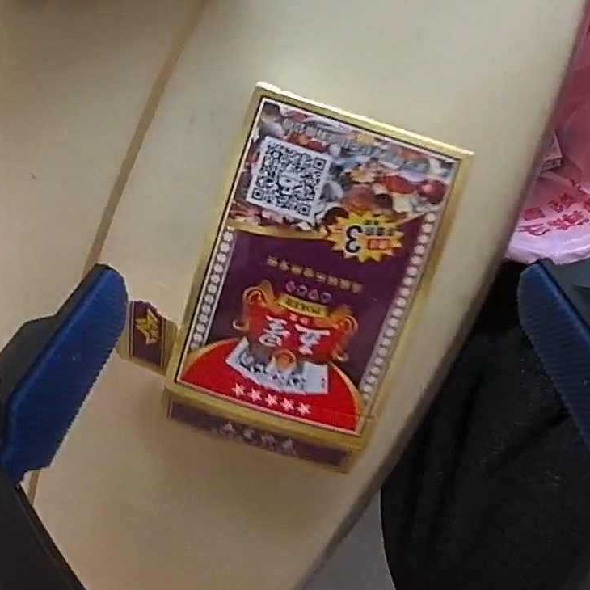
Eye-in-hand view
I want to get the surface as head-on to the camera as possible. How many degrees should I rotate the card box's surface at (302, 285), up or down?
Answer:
Turn it 15 deg up
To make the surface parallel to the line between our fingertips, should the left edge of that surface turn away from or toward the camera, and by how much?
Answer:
Turn it 1 deg away from the camera
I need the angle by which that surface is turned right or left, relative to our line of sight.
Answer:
1 deg left
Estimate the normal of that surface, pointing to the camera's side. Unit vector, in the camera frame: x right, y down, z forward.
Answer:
x=-0.03, y=0.28, z=-0.96
